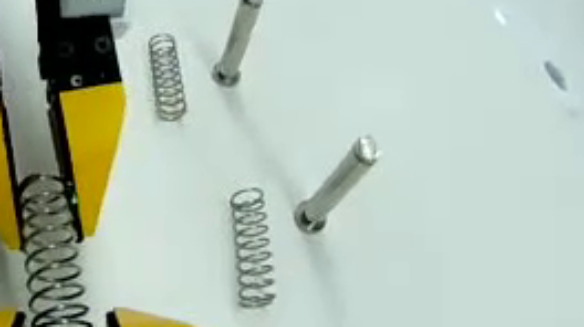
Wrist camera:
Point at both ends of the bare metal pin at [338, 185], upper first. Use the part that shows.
[374, 139] and [299, 228]
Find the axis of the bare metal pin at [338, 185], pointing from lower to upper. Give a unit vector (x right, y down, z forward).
[0.37, -0.54, -0.75]
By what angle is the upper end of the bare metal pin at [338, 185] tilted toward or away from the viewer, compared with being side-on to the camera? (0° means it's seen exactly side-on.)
48 degrees toward
